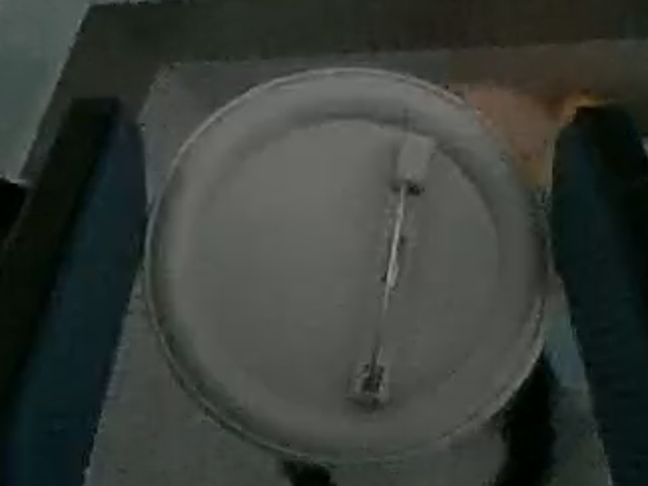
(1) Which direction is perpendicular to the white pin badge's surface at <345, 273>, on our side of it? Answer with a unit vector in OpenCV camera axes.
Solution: [-0.03, -0.25, -0.97]
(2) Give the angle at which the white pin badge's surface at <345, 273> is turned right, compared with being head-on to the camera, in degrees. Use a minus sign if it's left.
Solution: -1
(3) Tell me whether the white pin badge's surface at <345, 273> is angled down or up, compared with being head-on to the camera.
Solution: up
